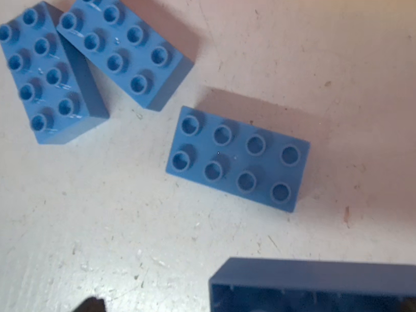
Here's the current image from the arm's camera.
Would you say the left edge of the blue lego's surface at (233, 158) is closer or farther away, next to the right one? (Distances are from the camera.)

Farther away.

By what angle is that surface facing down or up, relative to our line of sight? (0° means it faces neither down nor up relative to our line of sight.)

5° down.

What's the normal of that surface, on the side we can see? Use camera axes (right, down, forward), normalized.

[-0.24, 0.08, -0.97]

